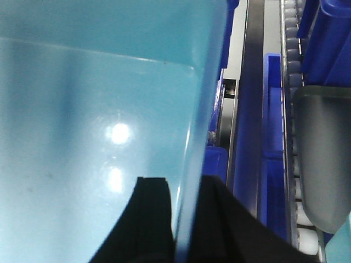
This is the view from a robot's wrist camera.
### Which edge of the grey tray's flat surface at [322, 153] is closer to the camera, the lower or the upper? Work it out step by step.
Normal (right, down, forward): (-0.14, -0.57, -0.81)
Result: the lower edge

